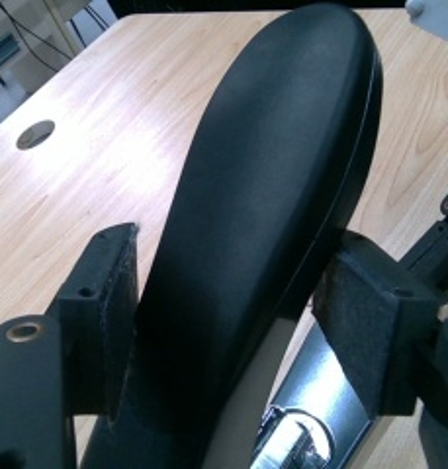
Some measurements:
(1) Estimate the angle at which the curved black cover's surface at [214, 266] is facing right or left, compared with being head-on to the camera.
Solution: 33° left
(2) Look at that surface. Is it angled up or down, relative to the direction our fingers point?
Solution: up
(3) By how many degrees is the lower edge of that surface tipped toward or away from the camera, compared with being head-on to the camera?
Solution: 5° toward the camera
